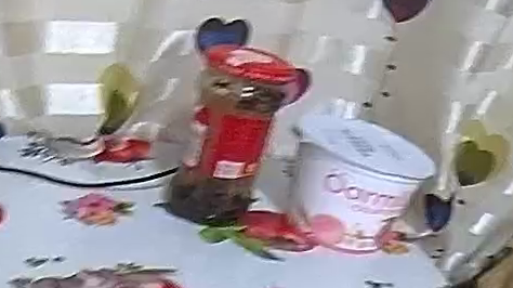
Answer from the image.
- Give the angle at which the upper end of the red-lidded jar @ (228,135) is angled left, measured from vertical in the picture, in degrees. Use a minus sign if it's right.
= -18
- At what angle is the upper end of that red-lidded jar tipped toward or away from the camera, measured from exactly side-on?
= 21 deg toward the camera.
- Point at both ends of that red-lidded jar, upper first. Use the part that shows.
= (257,48) and (202,223)
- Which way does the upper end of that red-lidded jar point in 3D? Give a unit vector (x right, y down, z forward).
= (0.27, -0.90, -0.35)
